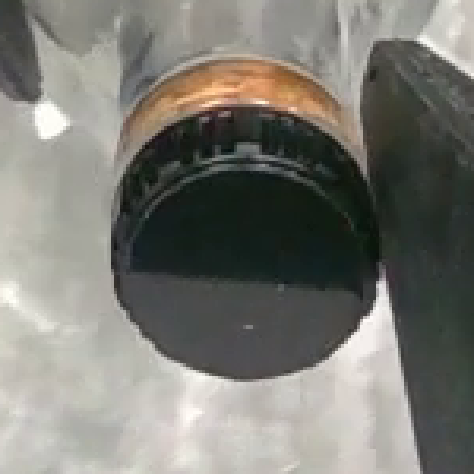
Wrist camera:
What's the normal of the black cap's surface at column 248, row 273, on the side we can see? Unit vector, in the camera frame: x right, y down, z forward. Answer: (-0.03, 0.59, -0.81)
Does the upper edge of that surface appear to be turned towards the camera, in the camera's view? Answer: Yes.
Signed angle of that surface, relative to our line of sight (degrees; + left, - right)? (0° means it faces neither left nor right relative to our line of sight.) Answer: 2
